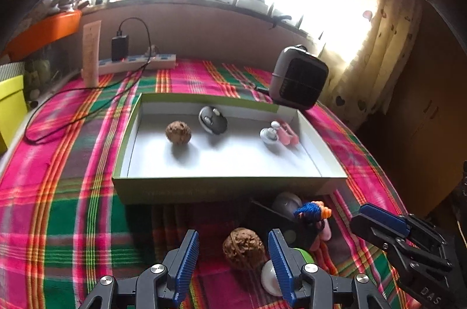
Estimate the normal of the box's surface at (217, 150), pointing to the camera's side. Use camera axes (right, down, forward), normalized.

(0.26, -0.71, -0.66)

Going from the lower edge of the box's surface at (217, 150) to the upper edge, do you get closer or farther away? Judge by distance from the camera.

farther away

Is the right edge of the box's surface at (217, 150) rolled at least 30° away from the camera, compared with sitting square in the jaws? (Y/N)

N

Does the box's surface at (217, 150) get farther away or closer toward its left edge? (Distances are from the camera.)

closer

